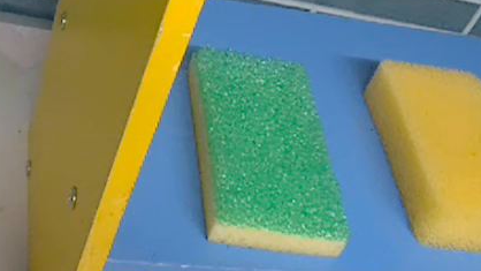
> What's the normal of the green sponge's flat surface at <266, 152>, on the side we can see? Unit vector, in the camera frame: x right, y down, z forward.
[0.31, -0.63, -0.71]
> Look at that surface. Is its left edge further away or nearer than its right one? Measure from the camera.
Nearer.
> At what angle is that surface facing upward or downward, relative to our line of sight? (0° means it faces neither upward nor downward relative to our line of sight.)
Up by 41°.
